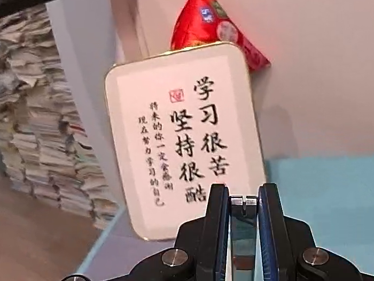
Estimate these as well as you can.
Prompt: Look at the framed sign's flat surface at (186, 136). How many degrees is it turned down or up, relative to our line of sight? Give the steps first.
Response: Normal (right, down, forward): (-0.18, 0.09, -0.98)
Result: Down by 4 degrees

